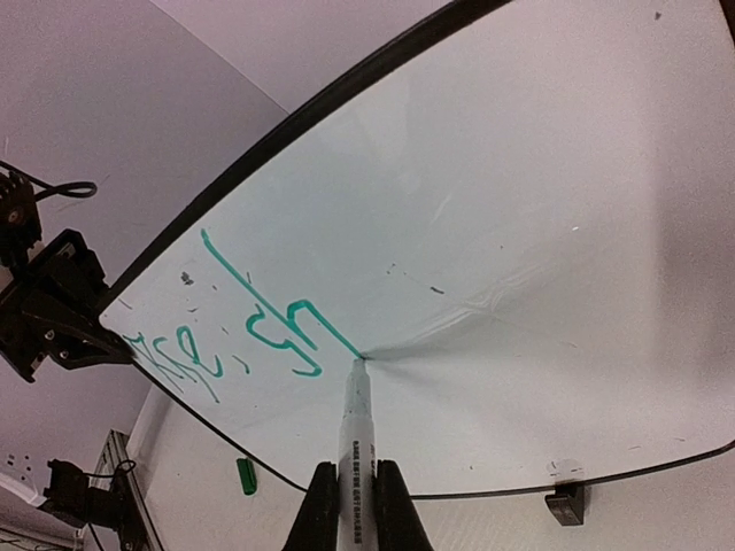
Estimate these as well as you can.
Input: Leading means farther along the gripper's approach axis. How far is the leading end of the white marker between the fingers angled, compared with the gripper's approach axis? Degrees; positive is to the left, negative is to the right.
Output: 0
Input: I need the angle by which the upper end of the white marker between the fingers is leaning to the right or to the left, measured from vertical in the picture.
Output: Right by 1°
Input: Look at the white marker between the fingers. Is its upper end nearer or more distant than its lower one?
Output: More distant
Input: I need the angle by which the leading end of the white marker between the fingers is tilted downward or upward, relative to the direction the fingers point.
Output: Down by 13°
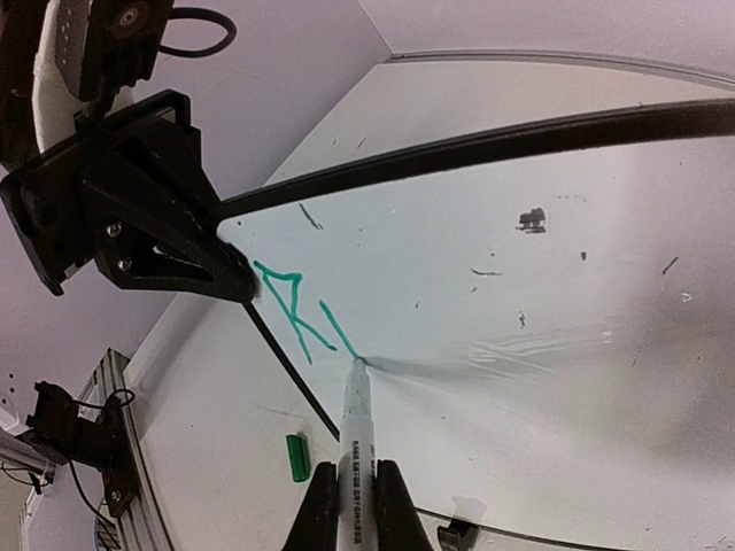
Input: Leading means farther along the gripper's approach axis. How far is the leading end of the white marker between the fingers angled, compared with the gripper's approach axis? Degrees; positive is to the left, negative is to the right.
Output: 0
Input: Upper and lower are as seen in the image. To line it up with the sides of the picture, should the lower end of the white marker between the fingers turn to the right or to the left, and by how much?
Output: 0°
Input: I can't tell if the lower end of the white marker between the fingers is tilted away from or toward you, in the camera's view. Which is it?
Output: Toward
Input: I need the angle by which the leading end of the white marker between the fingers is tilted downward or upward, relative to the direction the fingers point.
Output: Down by 4°
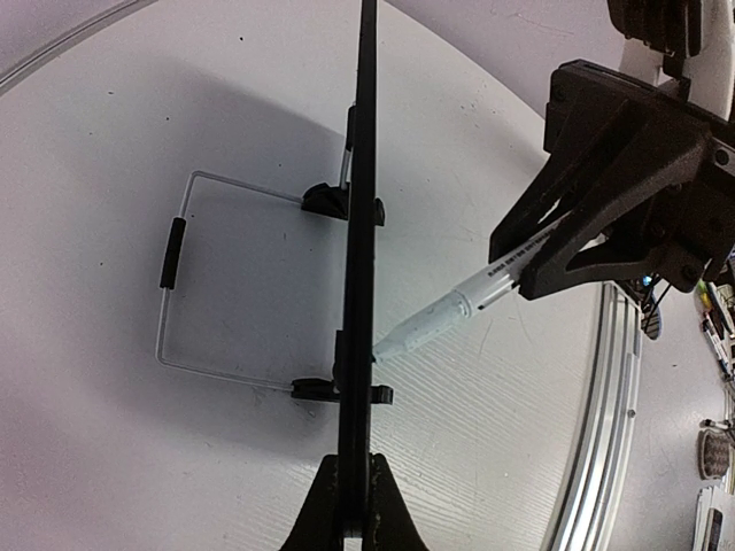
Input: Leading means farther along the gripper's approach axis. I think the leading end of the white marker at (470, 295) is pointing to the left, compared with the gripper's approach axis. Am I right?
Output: Nope
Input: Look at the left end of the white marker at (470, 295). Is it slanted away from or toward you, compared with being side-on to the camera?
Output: Toward
